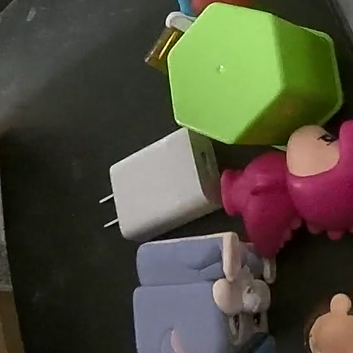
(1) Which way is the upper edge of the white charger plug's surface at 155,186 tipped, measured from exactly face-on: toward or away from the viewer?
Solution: away from the viewer
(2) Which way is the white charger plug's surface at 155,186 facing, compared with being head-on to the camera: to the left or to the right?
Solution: to the left
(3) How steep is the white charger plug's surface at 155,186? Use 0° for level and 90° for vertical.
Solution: 2°
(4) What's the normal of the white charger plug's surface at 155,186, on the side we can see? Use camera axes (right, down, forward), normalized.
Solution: x=-0.57, y=-0.20, z=-0.79
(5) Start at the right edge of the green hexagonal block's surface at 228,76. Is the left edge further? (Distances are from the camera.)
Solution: yes
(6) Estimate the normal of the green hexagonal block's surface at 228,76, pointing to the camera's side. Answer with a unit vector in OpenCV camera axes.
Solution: x=-0.63, y=0.04, z=-0.77
